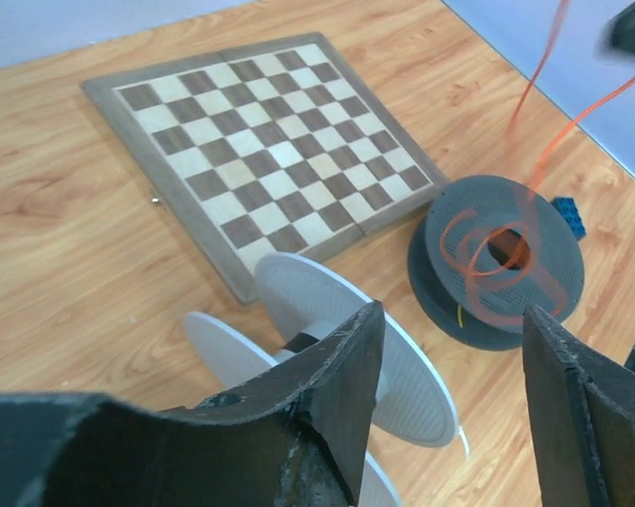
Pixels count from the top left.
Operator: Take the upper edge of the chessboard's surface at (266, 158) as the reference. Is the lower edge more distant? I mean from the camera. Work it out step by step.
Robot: Normal (right, down, forward): x=0.14, y=-0.46, z=-0.88
Result: No
